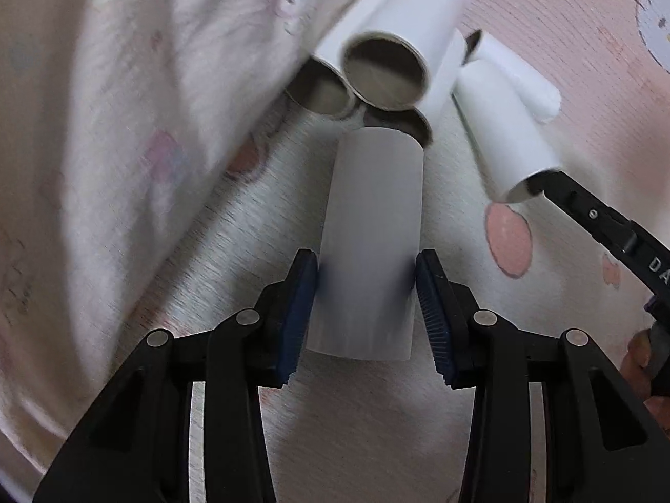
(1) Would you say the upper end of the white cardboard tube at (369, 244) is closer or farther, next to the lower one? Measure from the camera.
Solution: Farther.
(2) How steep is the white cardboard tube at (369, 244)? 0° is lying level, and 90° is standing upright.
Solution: 1°.
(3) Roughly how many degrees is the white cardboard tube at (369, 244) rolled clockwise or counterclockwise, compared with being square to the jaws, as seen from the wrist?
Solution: 8° CW.
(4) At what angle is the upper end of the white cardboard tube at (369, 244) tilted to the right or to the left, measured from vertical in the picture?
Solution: 6° right.
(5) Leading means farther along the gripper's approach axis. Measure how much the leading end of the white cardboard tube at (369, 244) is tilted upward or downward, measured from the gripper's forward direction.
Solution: 49° up.
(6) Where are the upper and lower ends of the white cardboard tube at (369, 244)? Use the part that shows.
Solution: (382, 127) and (356, 359)
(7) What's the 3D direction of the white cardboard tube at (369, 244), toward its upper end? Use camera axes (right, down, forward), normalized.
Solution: (0.14, -0.97, 0.21)
